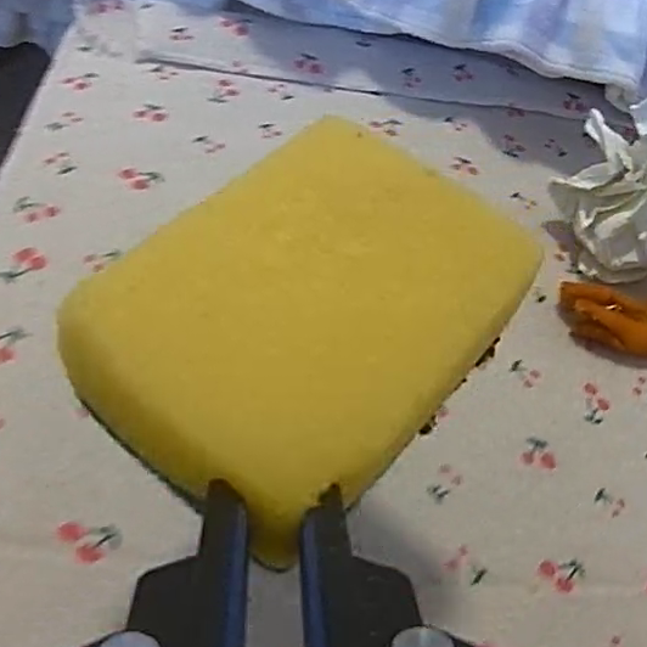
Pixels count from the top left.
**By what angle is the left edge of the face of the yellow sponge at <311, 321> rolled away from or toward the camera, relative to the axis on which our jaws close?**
Toward by 8°.

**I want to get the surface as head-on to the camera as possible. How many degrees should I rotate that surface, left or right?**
Turn it left by 13°.

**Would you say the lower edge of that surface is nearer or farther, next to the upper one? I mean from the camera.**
Nearer.

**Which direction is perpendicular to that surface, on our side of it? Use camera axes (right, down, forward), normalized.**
x=0.20, y=-0.56, z=-0.80

